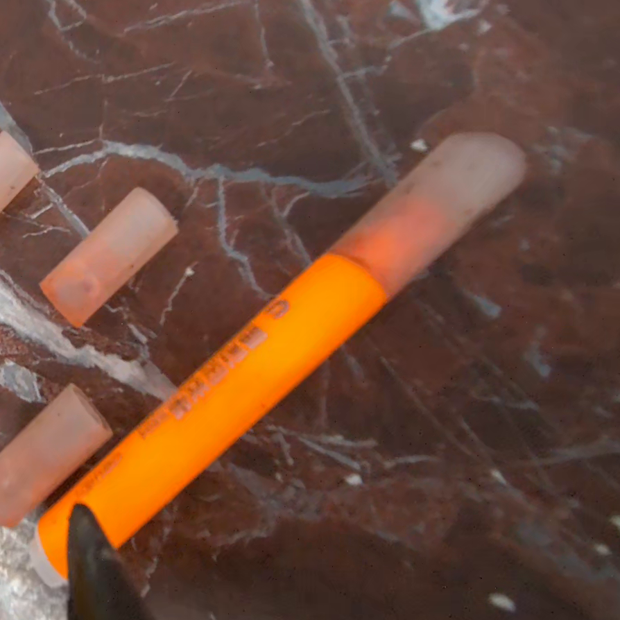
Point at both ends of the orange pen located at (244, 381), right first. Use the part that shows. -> (507, 140) and (37, 571)
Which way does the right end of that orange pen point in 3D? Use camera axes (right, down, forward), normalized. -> (0.67, -0.70, 0.26)
